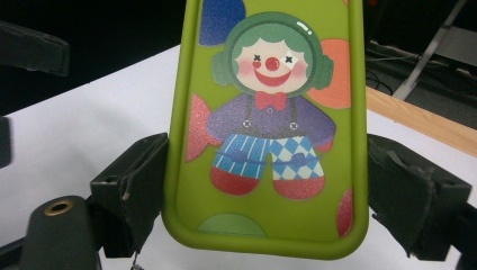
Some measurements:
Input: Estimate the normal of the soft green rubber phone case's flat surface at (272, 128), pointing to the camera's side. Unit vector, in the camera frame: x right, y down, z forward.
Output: x=-0.05, y=-0.16, z=-0.99
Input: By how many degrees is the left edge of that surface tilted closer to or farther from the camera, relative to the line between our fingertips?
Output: 3 degrees farther from the camera.
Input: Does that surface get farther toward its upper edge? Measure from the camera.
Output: Yes.
